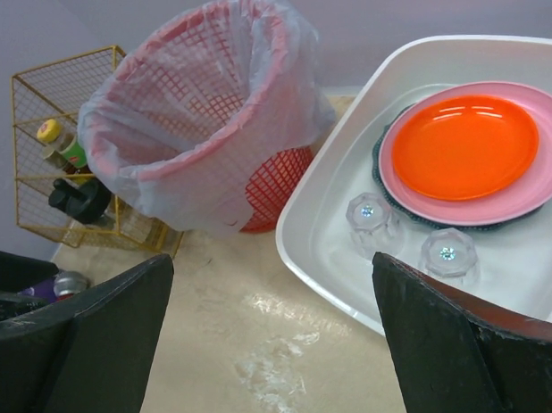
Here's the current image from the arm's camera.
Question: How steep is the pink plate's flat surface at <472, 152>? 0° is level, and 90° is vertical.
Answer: 3°

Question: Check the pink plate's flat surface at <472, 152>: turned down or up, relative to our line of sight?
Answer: up

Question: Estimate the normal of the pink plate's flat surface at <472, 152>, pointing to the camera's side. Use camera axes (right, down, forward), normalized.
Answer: [-0.45, -0.45, -0.77]

